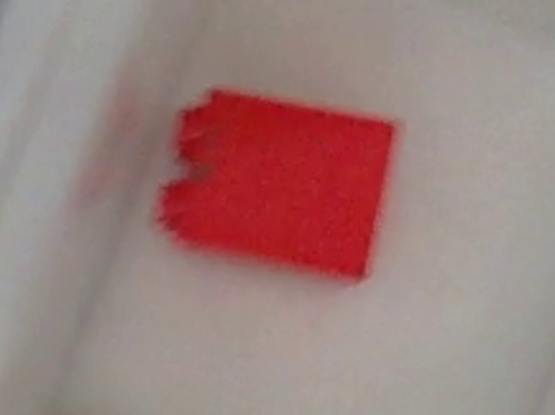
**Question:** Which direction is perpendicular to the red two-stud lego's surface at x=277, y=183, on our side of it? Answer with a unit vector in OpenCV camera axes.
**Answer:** x=0.04, y=-0.12, z=-0.99

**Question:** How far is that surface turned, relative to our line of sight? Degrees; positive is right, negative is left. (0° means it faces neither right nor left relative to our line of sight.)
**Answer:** 3

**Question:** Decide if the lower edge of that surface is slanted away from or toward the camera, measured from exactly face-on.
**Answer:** toward the camera

